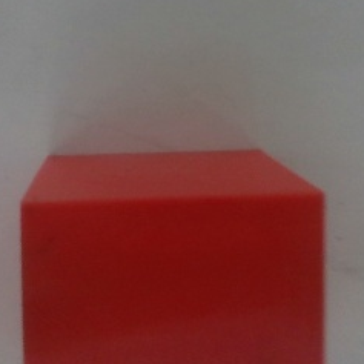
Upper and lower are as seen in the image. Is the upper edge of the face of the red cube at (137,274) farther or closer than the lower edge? Closer
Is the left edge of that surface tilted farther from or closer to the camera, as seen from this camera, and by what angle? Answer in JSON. {"direction": "closer", "degrees": 6}
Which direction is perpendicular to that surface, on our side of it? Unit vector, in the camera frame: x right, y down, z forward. x=0.17, y=0.12, z=-0.98
